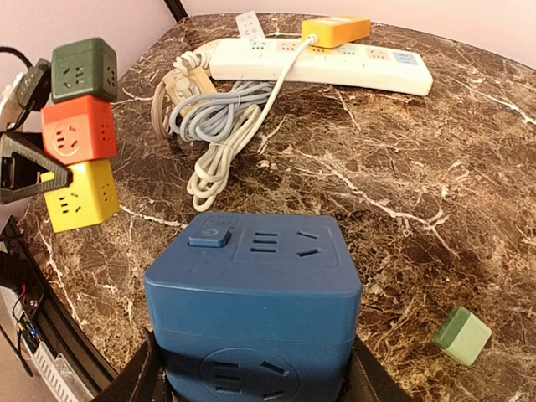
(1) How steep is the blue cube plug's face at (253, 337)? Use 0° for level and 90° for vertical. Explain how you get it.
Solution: Normal (right, down, forward): (-0.05, 0.23, -0.97)
Up: (-0.25, -0.45, -0.86)
Result: 42°
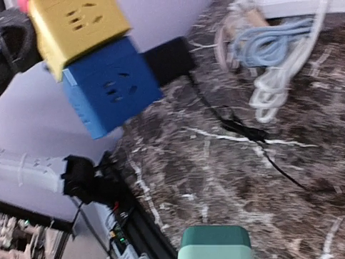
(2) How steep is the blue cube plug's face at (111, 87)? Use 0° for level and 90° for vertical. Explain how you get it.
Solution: Normal (right, down, forward): (0.47, 0.07, -0.88)
Up: (-0.73, -0.44, -0.53)
Result: 85°
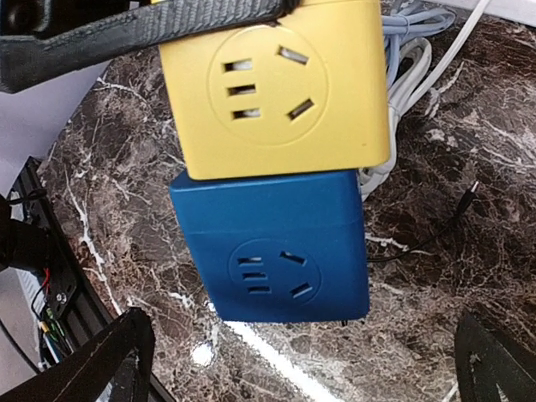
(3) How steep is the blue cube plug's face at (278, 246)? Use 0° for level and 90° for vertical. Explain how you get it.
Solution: Normal (right, down, forward): (-0.19, 0.48, -0.85)
Up: (-0.40, -0.28, -0.87)
Result: 47°
